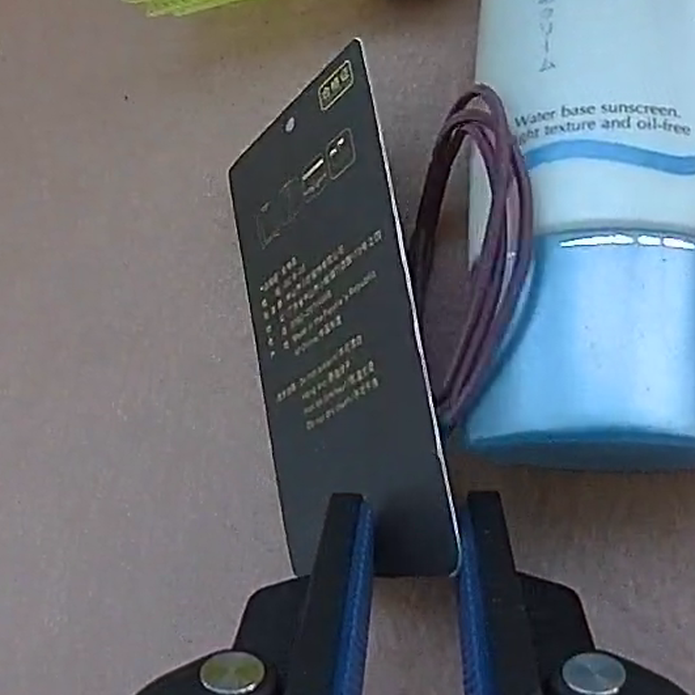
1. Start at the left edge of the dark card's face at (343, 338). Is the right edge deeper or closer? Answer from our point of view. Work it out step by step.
Normal (right, down, forward): [-0.80, -0.07, -0.60]
Result: Closer.
